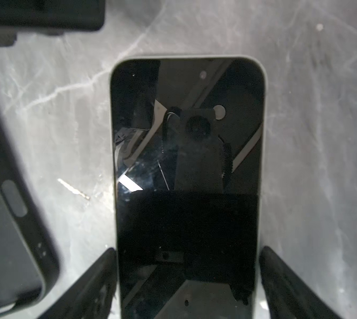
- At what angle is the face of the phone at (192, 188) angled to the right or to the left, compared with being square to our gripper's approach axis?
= 1 degree to the left
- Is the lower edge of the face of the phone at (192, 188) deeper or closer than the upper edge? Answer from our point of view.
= deeper
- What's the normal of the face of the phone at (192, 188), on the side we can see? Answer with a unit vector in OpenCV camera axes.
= (-0.05, 0.08, -1.00)
